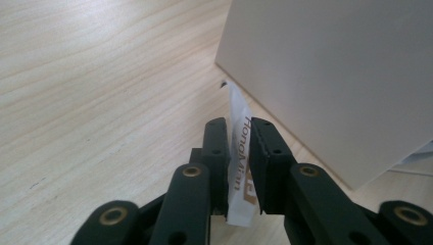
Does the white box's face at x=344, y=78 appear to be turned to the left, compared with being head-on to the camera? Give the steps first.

Normal (right, down, forward): x=-0.70, y=0.55, z=-0.46
Result: Yes

